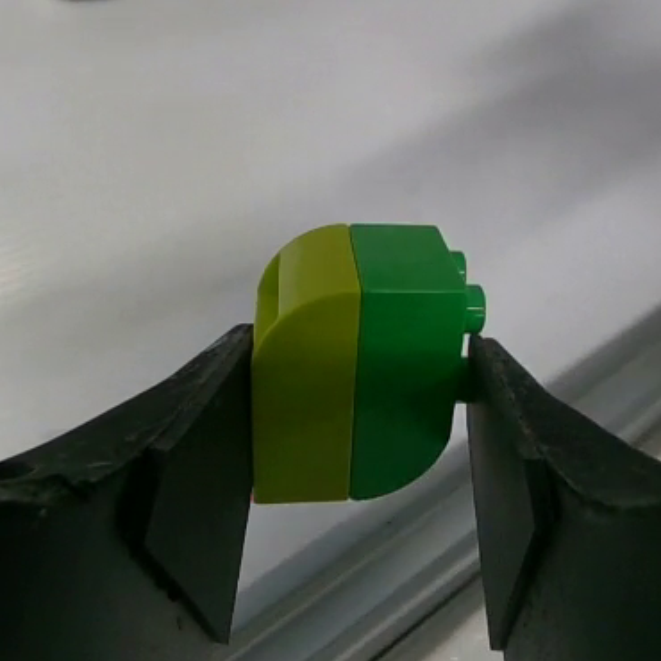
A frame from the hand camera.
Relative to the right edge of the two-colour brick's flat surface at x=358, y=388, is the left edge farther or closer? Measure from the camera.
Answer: closer
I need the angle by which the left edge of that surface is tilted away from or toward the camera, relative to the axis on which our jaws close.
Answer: 11° toward
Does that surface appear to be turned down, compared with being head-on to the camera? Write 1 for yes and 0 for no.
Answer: 1
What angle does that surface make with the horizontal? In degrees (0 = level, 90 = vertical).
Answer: 31°
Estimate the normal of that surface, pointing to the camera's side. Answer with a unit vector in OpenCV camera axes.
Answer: (0.10, 0.47, -0.88)
